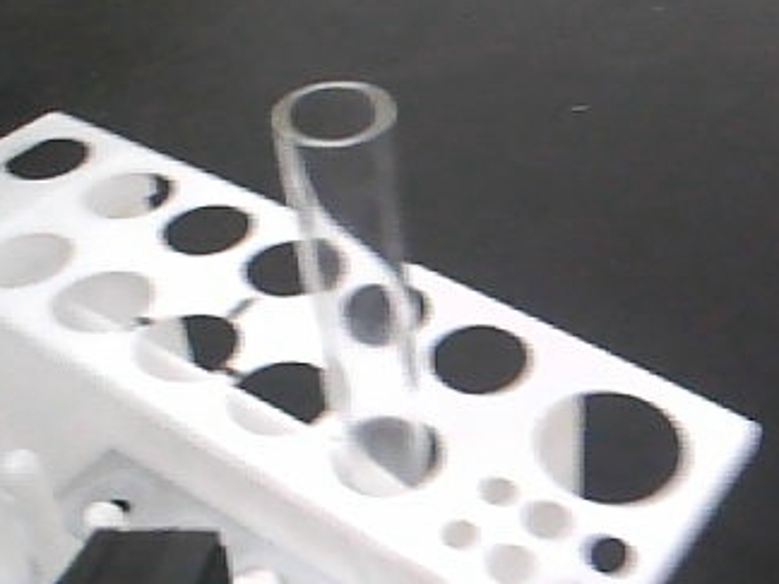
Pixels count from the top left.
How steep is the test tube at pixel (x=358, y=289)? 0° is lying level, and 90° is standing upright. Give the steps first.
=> Ends: lower (x=388, y=494); upper (x=328, y=81)
Axis, upper to lower (right, down, forward): x=0.08, y=0.72, z=0.69
Up: x=-0.06, y=-0.76, z=-0.64
Result: 86 degrees
